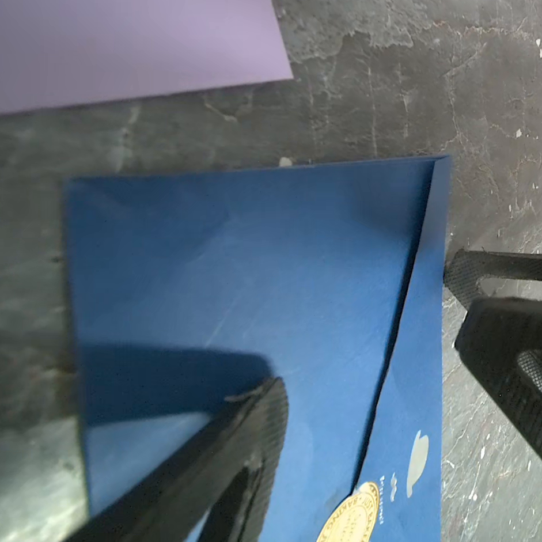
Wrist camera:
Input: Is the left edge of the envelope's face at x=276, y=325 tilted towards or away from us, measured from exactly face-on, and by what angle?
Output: 34° towards us
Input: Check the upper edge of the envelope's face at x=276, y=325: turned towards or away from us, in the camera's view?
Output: towards us
